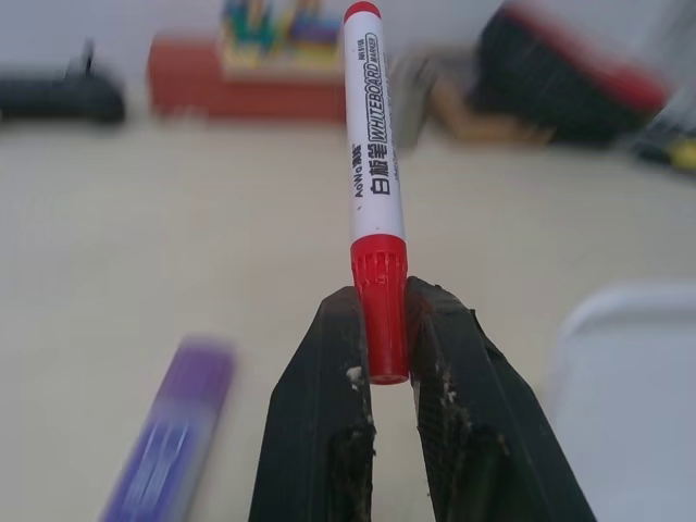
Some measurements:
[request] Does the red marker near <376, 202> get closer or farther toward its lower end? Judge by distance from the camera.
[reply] Closer.
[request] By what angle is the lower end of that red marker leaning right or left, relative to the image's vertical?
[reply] 4 degrees right.
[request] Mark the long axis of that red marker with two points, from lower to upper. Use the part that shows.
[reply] <389, 383> and <361, 1>
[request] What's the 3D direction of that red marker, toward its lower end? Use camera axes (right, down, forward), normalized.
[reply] [0.03, 0.87, -0.49]
